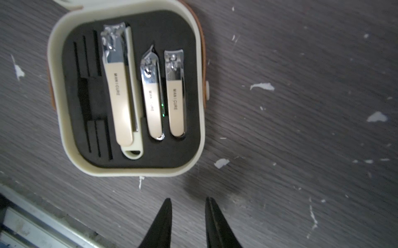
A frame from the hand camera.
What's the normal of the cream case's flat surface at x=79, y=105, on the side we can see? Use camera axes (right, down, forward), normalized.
x=-0.09, y=0.15, z=-0.98
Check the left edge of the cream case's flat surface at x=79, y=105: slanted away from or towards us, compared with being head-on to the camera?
away from us
